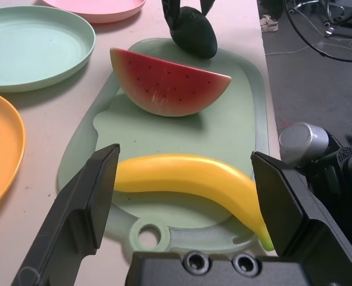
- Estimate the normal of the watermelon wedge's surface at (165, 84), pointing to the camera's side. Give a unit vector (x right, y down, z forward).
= x=-0.08, y=0.55, z=-0.83
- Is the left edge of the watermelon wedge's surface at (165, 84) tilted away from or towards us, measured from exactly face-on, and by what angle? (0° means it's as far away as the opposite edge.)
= Away by 7°
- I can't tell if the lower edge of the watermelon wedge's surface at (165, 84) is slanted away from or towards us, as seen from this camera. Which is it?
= Away
